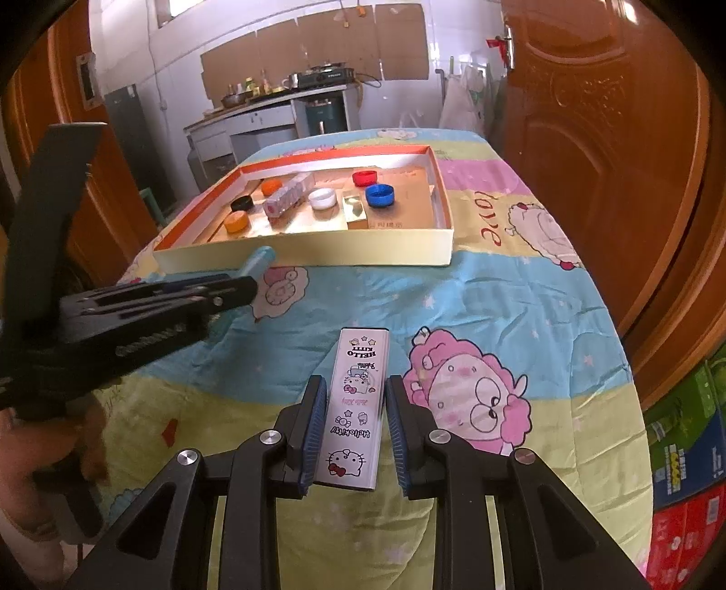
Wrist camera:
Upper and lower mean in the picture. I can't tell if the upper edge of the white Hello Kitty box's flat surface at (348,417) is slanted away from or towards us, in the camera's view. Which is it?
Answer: Away
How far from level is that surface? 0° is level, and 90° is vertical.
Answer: 1 degree
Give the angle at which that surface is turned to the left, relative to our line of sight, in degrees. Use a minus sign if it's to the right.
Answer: 9
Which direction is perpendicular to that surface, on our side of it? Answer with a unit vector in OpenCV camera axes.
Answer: [-0.11, -0.68, -0.72]
